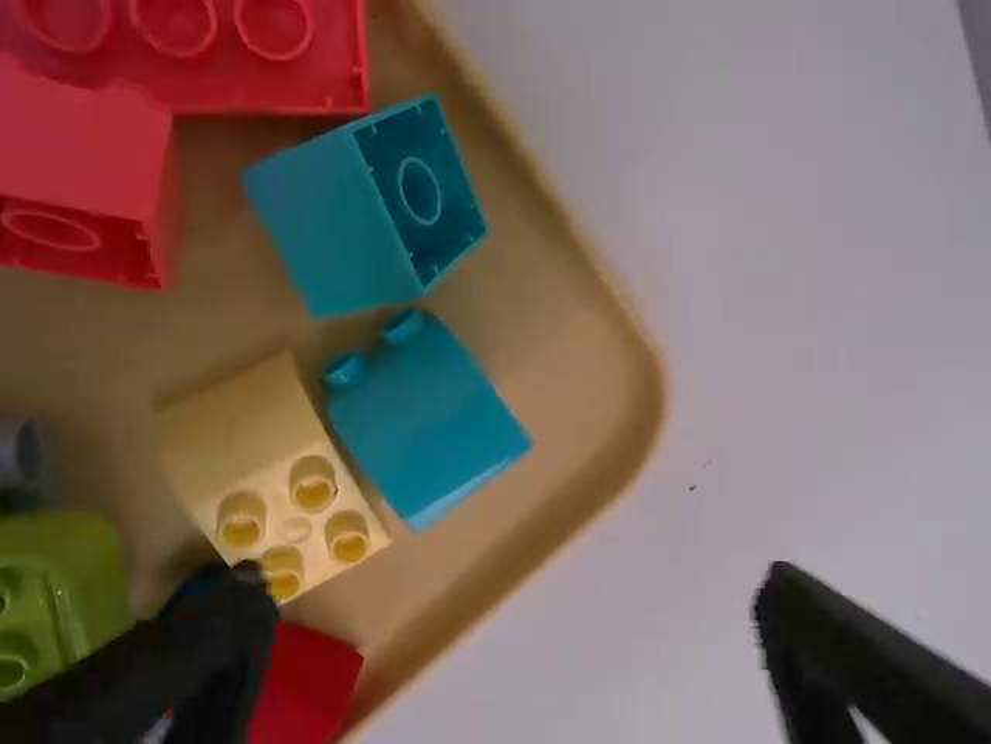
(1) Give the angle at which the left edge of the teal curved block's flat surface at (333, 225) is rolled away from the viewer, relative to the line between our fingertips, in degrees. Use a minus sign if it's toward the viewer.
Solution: 20
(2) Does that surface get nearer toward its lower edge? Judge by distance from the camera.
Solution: no
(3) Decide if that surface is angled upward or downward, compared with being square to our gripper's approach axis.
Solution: downward
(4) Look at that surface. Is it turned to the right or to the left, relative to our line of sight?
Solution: to the left
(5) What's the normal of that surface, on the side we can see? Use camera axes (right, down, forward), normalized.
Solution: [-0.36, 0.54, -0.76]
